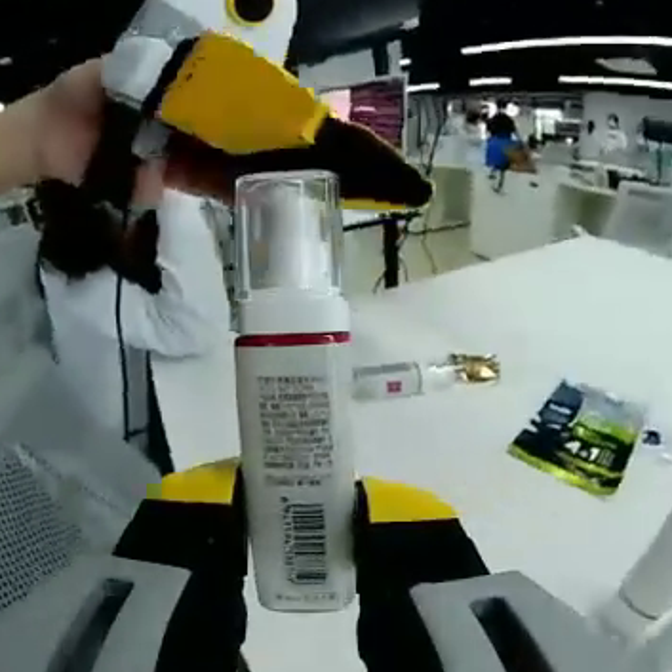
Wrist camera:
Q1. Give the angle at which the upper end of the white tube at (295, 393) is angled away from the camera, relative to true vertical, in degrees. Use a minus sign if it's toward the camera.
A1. 24

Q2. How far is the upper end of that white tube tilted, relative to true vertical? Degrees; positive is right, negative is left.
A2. 6

